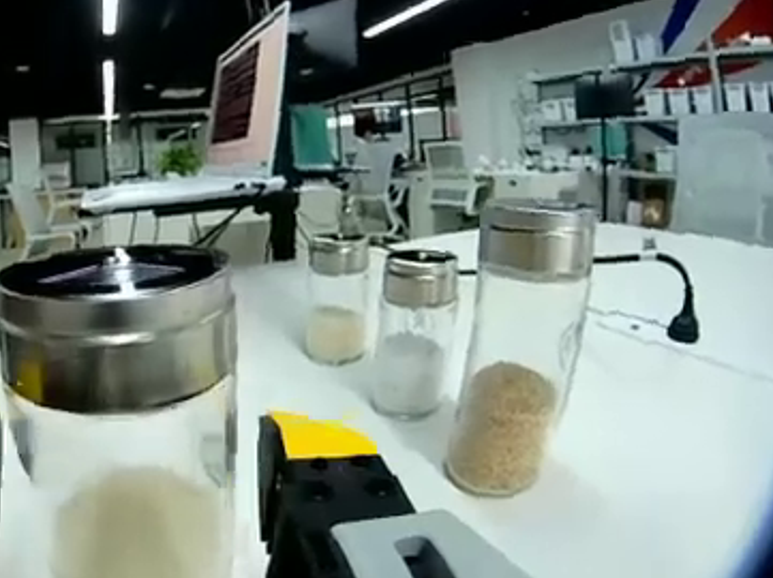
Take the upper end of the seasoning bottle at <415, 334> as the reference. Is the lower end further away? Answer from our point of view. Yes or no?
Yes.
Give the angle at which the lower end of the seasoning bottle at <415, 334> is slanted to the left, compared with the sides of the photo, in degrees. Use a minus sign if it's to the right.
8
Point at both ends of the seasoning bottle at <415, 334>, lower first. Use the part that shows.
<400, 416> and <423, 250>
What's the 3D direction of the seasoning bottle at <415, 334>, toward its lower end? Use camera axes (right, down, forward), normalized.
(-0.06, 0.96, 0.27)
